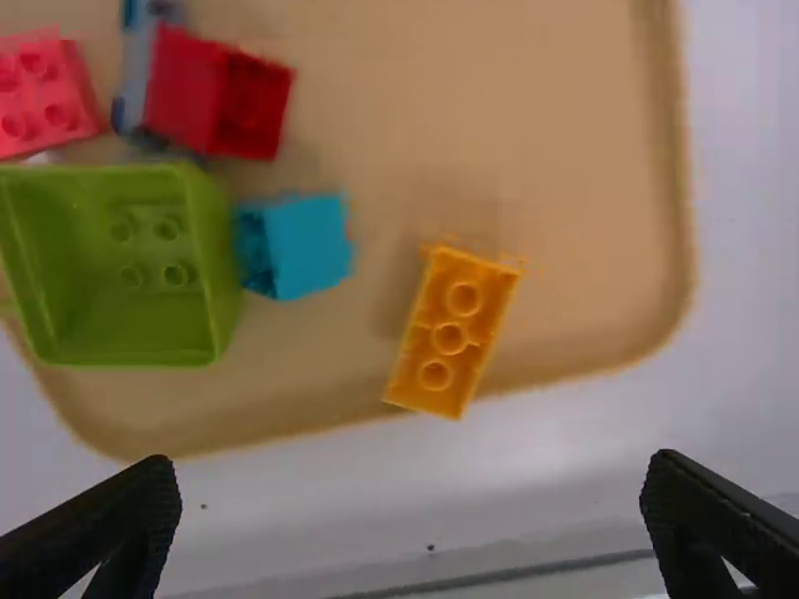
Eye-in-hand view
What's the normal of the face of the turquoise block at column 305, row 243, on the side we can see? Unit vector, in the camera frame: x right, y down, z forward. [0.58, 0.22, -0.79]
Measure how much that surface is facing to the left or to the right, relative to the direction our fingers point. 37° to the right
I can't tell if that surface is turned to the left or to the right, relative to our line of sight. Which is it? to the right
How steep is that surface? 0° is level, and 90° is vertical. 39°
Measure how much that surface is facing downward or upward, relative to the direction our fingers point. 10° upward
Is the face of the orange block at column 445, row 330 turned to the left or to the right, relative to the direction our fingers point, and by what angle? 6° to the left
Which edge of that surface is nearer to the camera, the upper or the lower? the upper edge
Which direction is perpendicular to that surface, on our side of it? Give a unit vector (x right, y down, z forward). [-0.12, 0.34, -0.93]
